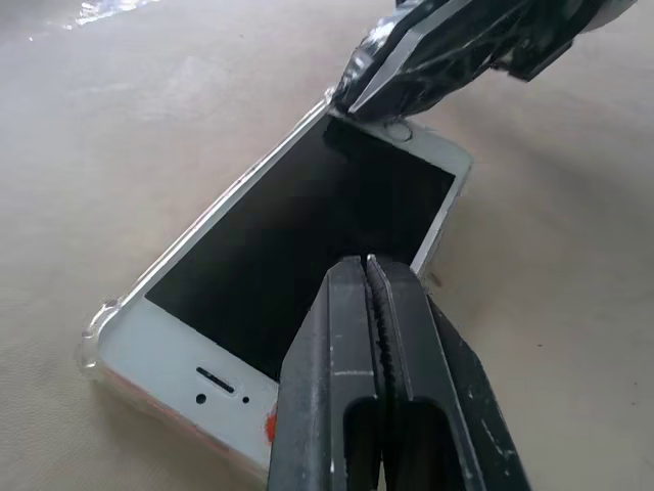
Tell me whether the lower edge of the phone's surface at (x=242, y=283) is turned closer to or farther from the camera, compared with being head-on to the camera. closer
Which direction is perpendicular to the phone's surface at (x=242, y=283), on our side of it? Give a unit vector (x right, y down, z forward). [0.17, -0.57, -0.80]
